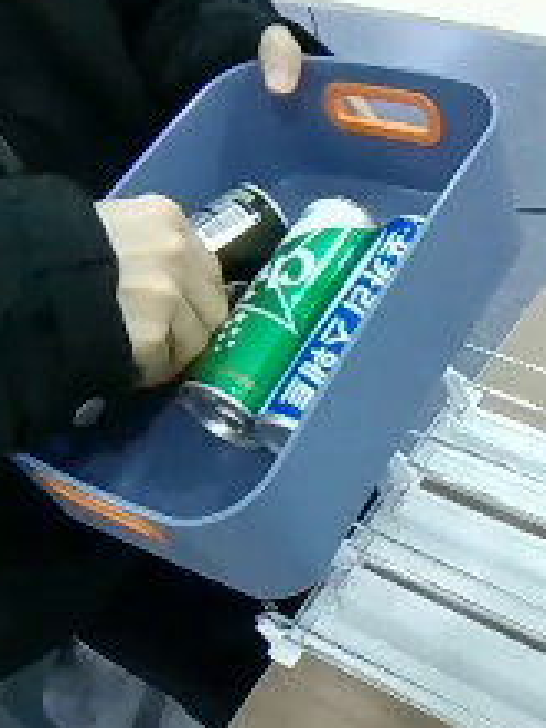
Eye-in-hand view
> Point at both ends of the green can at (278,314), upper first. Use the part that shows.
(355,203) and (203,427)
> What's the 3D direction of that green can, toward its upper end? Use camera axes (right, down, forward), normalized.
(0.51, -0.78, 0.37)
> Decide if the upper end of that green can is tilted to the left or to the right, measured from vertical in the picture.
right
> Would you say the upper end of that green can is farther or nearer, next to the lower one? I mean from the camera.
farther
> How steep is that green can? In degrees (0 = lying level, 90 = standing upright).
2°
